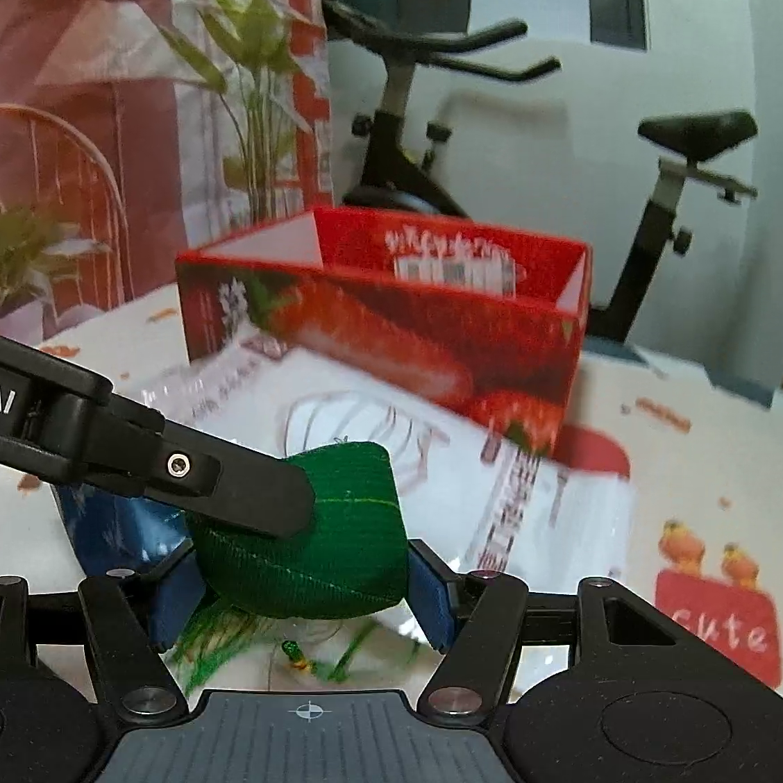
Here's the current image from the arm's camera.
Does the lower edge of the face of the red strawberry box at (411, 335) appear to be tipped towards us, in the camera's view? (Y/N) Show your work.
Normal (right, down, forward): [-0.39, 0.44, -0.81]
Result: N
